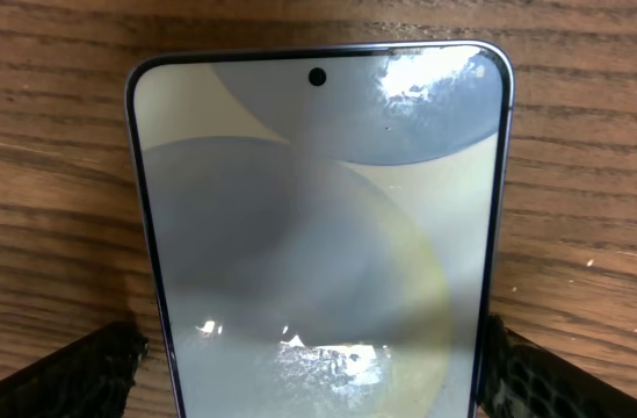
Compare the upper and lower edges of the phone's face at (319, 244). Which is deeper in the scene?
Lower
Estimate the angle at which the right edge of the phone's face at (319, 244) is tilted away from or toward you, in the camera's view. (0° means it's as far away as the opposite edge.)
Away by 2 degrees
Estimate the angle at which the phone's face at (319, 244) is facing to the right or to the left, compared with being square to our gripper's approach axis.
0 degrees
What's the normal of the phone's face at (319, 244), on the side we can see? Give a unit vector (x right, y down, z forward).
[0.02, 0.26, -0.97]
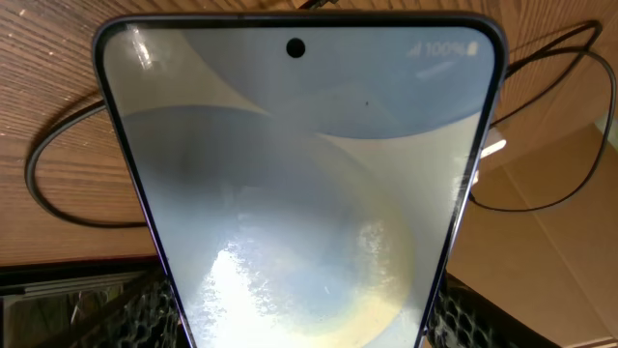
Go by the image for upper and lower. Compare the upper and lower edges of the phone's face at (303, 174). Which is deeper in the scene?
Lower
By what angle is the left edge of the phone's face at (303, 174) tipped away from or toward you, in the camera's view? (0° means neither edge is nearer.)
Away by 2 degrees
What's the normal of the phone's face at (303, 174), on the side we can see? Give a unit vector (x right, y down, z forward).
[-0.01, 0.49, -0.87]
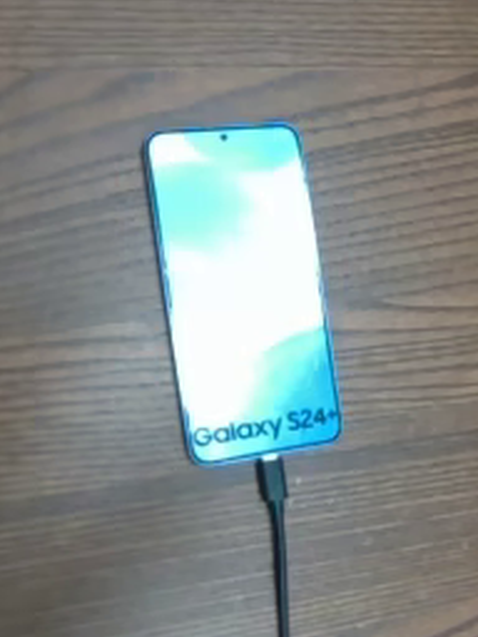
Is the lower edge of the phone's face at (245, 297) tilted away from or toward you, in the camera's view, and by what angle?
Toward by 7 degrees
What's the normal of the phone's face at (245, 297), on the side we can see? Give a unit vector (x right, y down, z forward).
[0.17, -0.09, -0.98]
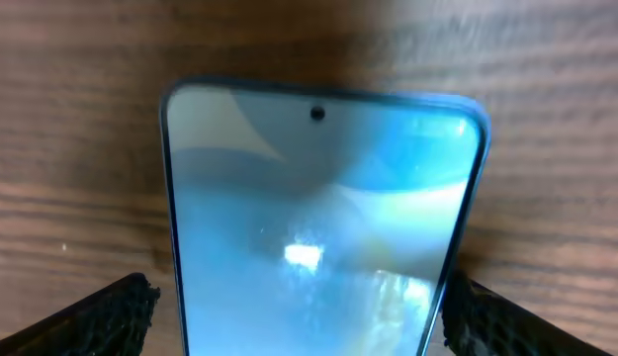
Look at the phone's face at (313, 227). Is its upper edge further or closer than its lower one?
Closer
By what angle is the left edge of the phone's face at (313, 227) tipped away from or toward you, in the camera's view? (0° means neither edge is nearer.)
Away by 5 degrees
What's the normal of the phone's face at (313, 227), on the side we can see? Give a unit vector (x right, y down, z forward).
[-0.09, 0.38, -0.92]
